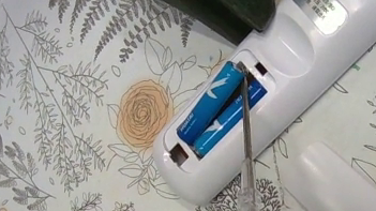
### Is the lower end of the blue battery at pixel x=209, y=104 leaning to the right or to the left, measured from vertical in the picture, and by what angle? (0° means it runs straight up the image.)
to the left by 36 degrees

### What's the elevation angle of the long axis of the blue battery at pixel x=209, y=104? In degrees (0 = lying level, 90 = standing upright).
8 degrees

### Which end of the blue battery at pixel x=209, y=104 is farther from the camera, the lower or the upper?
the lower end

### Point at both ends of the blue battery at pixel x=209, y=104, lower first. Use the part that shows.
x=183, y=140 and x=237, y=66

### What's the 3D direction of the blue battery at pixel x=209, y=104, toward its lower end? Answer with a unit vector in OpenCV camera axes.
[-0.55, 0.76, 0.34]

